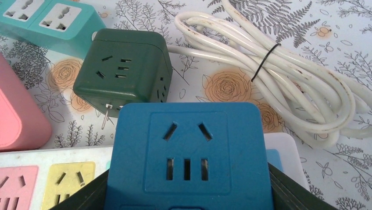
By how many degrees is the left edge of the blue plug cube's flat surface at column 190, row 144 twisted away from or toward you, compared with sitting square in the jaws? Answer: 0 deg
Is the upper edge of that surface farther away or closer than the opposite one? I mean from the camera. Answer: farther away
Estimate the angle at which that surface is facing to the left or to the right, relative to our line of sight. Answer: left by 1 deg
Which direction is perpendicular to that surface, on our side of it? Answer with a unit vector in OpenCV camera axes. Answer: x=-0.04, y=-0.40, z=-0.91
